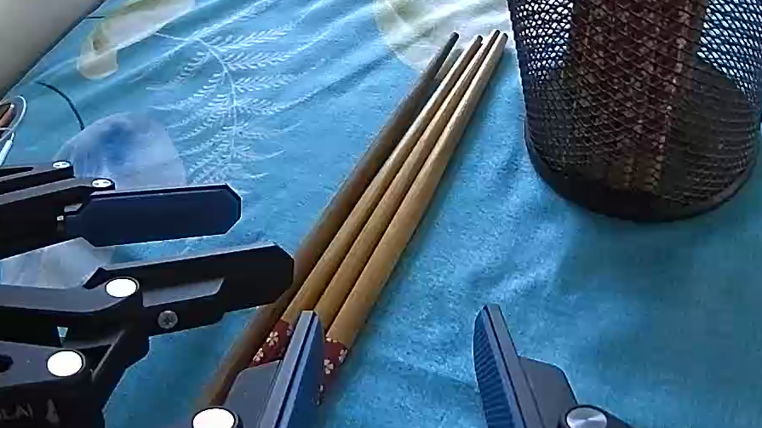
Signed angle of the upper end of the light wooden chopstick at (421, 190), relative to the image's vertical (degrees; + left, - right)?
-28
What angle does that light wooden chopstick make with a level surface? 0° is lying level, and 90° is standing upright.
0°.
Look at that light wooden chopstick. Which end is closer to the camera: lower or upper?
The lower end.
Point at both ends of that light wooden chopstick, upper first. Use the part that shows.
(504, 35) and (337, 345)
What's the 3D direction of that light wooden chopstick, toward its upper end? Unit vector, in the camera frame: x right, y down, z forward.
(0.44, -0.77, 0.46)
